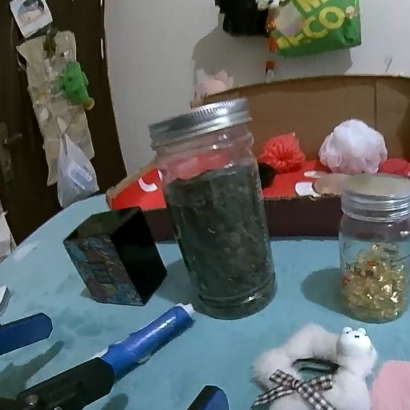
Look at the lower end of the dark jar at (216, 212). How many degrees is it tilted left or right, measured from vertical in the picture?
12° right

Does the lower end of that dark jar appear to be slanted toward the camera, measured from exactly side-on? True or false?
false

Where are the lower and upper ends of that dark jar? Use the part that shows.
(242, 317) and (198, 106)

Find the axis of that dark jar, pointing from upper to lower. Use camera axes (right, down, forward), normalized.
x=0.23, y=0.93, z=0.30

